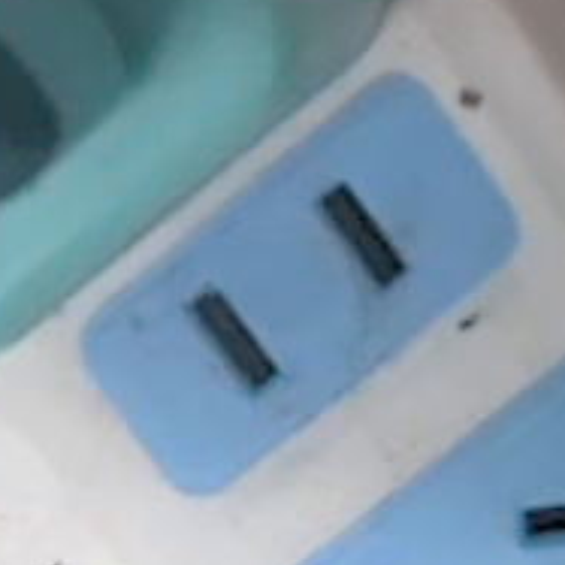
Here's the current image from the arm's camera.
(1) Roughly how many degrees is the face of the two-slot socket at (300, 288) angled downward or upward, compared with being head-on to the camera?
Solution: 11° down
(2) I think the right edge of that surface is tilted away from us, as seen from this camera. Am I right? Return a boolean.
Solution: false
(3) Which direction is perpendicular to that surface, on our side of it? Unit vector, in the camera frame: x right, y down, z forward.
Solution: (-0.21, 0.18, -0.96)
